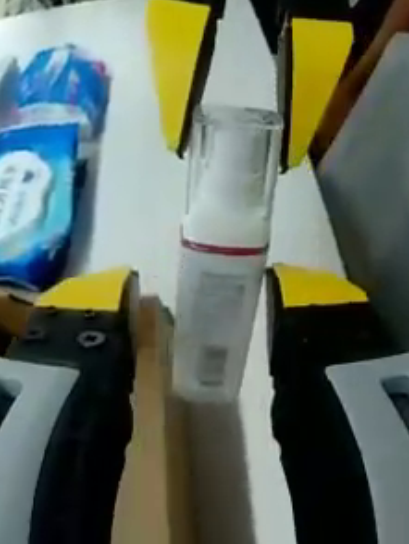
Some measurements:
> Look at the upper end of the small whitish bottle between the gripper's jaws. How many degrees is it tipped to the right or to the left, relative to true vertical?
to the right by 16°
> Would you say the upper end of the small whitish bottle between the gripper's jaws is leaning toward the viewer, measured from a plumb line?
no
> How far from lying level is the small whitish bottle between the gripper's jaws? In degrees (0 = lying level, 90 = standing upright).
55°
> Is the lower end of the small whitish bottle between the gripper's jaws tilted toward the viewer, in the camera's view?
no
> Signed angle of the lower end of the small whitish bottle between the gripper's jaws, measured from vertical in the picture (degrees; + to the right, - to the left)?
-7
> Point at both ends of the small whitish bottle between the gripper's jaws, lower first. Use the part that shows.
(203, 402) and (239, 108)
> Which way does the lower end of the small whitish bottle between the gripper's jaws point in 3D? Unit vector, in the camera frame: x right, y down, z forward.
x=-0.09, y=0.86, z=0.50
